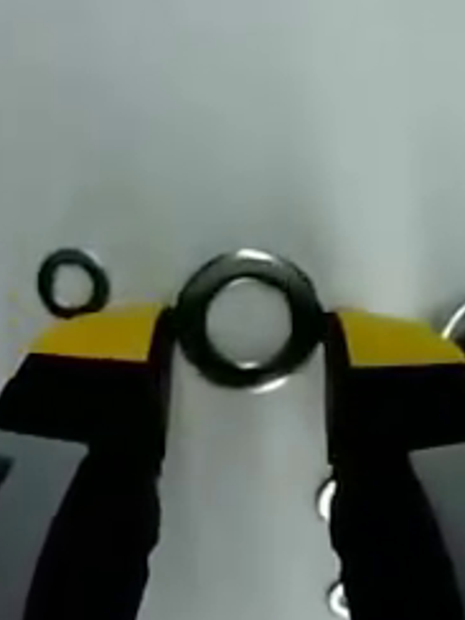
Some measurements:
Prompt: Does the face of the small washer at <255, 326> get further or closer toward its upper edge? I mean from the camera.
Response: closer

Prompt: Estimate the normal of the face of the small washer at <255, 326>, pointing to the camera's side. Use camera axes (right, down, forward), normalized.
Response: (-0.03, 0.15, -0.99)

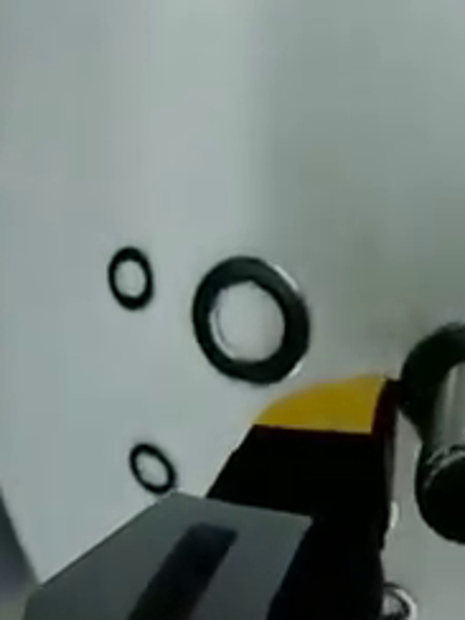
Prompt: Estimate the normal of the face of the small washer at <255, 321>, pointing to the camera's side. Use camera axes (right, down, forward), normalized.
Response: (-0.45, 0.14, -0.88)

